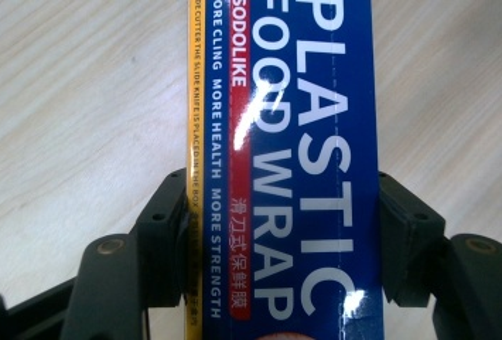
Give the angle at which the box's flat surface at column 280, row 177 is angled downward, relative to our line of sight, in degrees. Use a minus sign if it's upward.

-5

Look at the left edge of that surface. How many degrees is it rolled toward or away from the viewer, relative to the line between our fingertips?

Toward by 2 degrees

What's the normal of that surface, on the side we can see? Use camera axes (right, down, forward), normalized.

[0.05, -0.11, -0.99]

